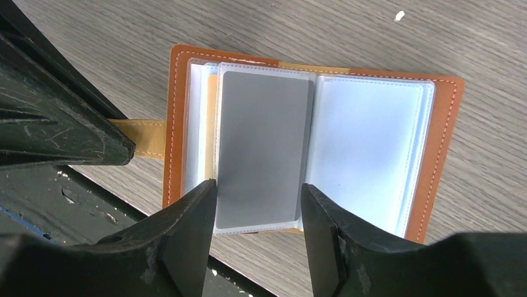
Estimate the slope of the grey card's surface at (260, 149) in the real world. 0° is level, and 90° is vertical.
30°
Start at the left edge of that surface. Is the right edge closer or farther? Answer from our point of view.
farther
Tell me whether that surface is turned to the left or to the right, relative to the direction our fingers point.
to the right
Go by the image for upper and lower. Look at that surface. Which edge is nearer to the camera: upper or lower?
the upper edge
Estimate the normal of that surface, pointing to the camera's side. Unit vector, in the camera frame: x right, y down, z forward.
[0.31, 0.18, -0.93]
